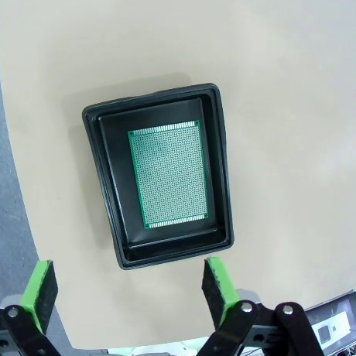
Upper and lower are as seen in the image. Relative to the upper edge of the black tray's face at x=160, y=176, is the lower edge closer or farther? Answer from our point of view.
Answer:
Farther
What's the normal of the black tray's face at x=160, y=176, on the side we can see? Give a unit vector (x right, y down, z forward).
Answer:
x=0.17, y=0.31, z=-0.94
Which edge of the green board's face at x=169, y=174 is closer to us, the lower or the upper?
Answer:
Upper
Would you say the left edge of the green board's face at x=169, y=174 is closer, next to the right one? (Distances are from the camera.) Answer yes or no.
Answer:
Yes
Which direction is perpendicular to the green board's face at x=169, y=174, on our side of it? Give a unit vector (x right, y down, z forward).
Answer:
x=0.17, y=0.31, z=-0.94
